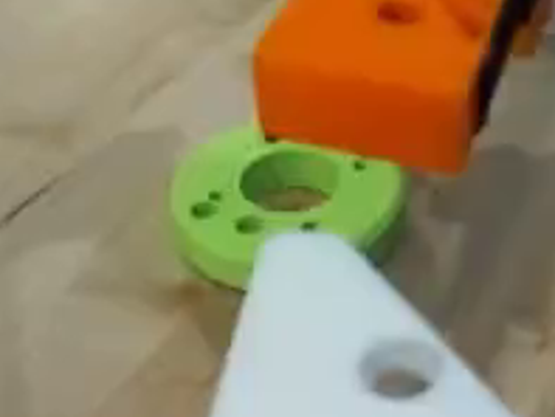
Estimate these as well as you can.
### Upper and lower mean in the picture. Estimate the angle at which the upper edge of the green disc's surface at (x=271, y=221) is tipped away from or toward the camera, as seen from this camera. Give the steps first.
Normal (right, down, forward): (-0.08, -0.74, -0.67)
Result: 47° away

